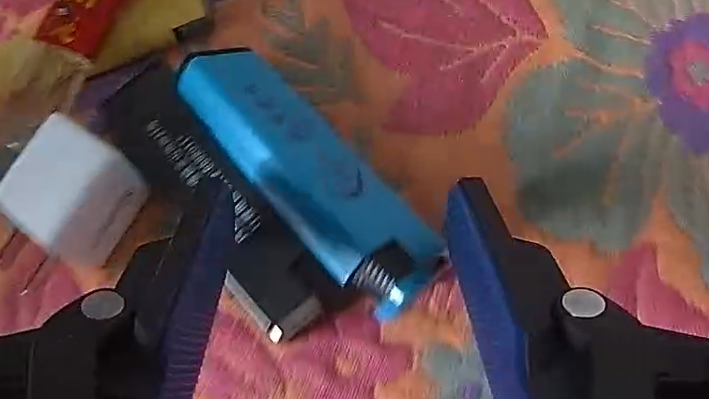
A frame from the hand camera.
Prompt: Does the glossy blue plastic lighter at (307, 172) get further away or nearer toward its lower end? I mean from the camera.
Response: Nearer.

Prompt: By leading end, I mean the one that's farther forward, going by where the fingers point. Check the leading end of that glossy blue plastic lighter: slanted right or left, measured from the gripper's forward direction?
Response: Left.

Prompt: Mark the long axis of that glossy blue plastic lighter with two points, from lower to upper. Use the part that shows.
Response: (419, 293) and (199, 46)

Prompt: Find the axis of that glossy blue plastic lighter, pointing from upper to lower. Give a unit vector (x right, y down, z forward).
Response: (0.65, 0.71, -0.26)

